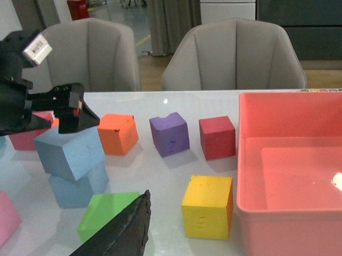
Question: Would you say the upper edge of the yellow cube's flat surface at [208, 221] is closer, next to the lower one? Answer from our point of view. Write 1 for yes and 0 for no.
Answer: 1

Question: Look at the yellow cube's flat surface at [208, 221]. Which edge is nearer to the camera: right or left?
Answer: right

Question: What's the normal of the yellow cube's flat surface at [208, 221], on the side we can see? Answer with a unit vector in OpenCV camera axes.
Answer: (-0.31, 0.49, -0.81)

